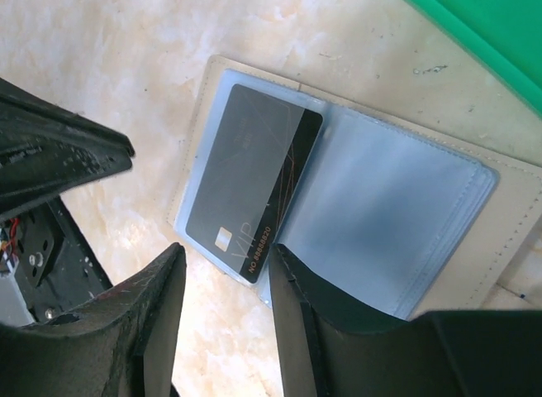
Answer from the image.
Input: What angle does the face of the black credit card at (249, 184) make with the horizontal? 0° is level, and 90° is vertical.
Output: 1°
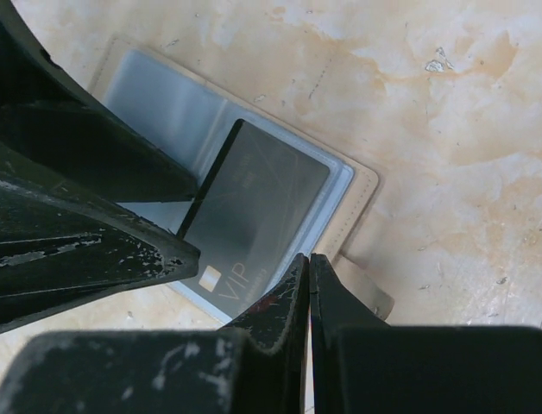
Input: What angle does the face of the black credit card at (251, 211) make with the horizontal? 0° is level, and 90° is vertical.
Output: 2°
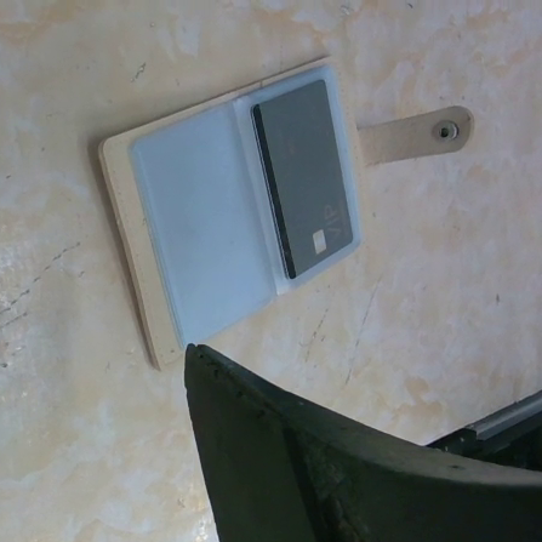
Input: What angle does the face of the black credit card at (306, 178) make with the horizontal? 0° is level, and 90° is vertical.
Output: 1°
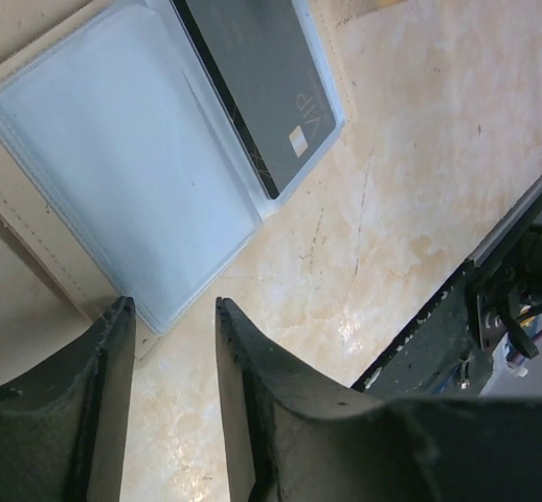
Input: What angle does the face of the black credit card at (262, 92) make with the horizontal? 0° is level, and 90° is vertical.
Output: 1°
